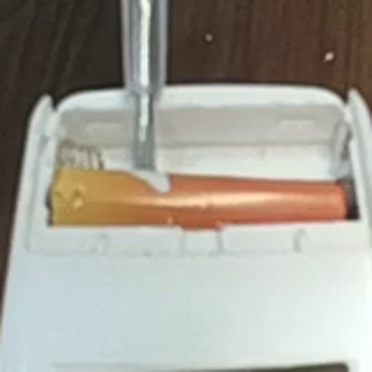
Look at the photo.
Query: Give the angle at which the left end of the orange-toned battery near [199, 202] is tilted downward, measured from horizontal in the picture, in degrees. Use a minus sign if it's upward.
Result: -1
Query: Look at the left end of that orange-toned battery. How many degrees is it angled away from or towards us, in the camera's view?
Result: away by 2 degrees
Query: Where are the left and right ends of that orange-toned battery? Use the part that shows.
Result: [51, 198] and [347, 202]
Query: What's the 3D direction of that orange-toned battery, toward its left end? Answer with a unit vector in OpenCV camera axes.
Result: x=-1.00, y=-0.01, z=0.05
